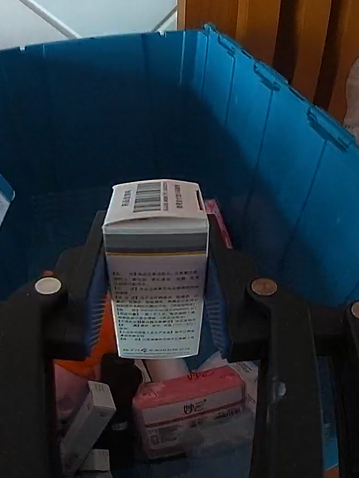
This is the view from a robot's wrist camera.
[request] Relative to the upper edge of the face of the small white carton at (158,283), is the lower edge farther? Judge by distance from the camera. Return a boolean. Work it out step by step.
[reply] Normal (right, down, forward): [0.08, 0.57, -0.81]
Result: True
